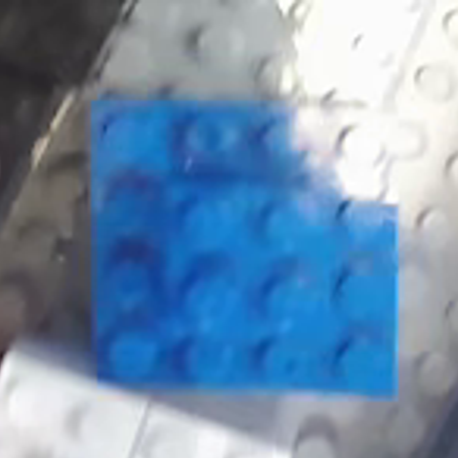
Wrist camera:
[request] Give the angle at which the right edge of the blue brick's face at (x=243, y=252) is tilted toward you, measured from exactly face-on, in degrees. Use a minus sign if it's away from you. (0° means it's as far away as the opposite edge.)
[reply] -1
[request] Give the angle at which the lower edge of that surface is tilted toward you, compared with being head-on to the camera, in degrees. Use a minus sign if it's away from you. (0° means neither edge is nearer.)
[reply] -2
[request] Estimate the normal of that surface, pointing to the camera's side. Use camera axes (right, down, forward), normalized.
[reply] (0.01, 0.02, -1.00)
